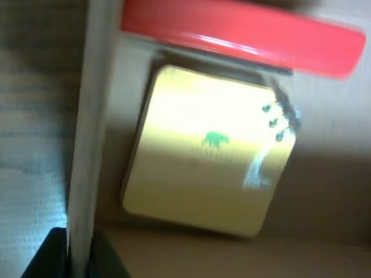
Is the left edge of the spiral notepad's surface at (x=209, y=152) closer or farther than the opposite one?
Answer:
closer
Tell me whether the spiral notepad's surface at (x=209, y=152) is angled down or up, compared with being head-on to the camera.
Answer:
down
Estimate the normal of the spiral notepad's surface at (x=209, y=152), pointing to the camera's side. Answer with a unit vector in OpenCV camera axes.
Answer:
[0.35, 0.26, -0.90]
